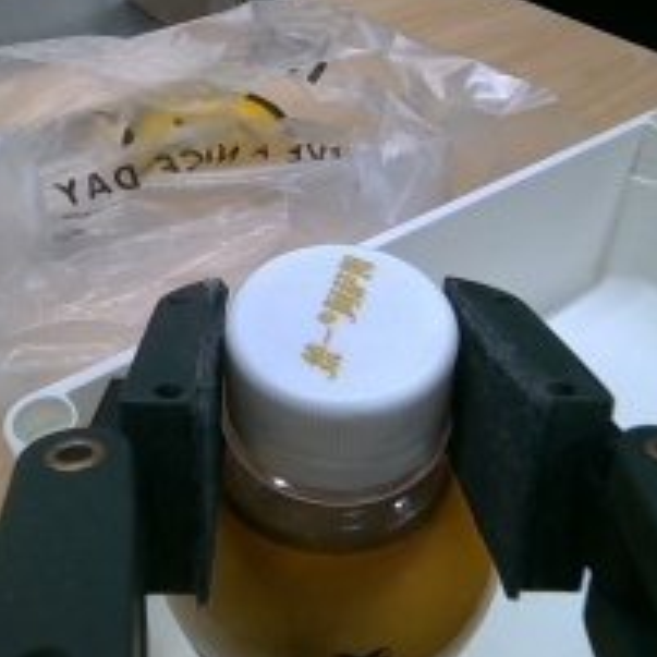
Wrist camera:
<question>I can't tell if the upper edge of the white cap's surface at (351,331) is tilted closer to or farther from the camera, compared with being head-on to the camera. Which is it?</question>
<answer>Farther from the camera</answer>
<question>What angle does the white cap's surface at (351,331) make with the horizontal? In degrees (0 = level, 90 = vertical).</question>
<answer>4°</answer>
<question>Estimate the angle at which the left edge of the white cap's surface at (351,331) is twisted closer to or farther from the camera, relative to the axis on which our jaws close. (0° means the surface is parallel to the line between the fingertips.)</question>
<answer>0°</answer>
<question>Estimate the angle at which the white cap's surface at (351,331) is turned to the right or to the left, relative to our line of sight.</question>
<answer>7° to the right</answer>
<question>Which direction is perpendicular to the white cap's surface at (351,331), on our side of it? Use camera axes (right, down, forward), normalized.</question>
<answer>[0.07, -0.74, -0.67]</answer>
